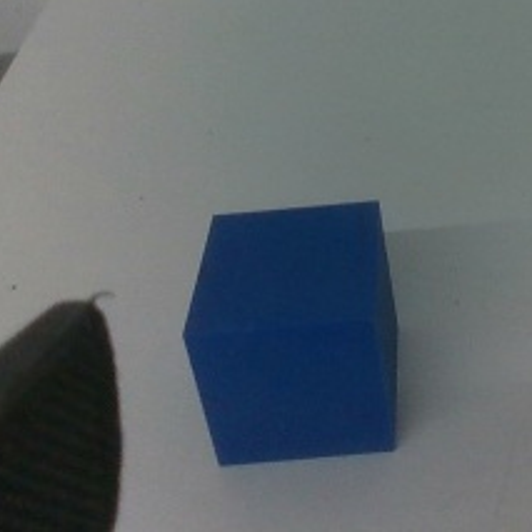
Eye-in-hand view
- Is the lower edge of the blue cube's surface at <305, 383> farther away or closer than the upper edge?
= farther away
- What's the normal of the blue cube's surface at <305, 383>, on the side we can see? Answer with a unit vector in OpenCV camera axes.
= (-0.05, 0.66, -0.75)
